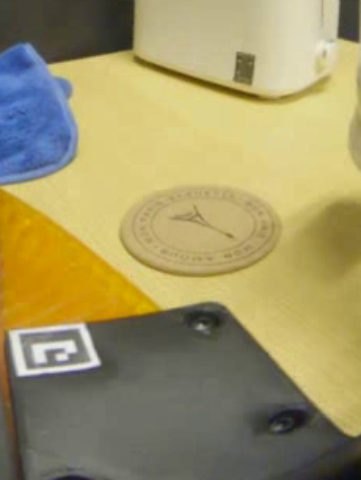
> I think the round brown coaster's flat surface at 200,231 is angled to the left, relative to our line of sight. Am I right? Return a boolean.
false
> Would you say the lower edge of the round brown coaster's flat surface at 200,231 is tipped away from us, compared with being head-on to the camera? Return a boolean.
false
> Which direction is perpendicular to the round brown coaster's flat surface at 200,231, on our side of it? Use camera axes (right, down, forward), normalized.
[0.12, -0.72, -0.68]
